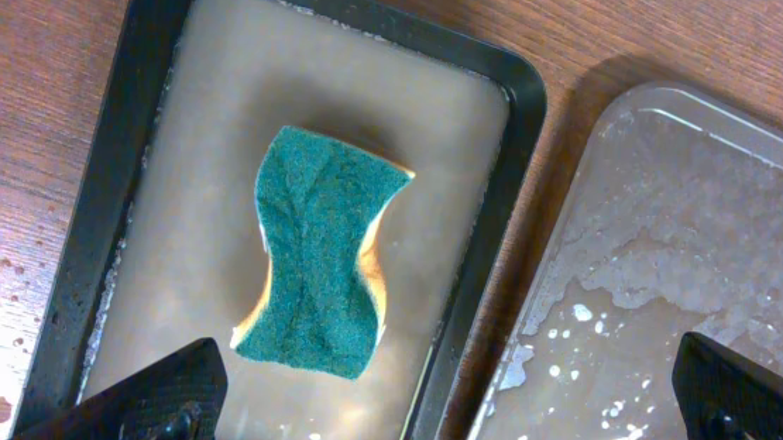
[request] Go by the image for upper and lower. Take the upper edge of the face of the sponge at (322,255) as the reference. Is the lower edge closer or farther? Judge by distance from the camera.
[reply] Farther
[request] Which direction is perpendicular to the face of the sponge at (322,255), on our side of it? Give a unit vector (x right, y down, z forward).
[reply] x=0.02, y=0.16, z=-0.99
